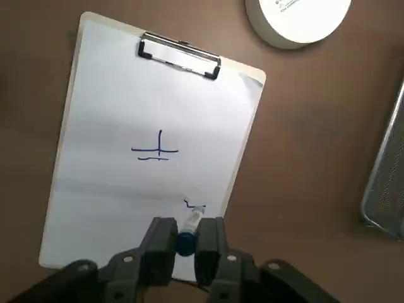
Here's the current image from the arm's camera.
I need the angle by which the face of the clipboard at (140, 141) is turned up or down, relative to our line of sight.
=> 10° down
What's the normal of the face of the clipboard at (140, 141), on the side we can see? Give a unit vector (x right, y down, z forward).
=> (0.19, 0.22, -0.96)
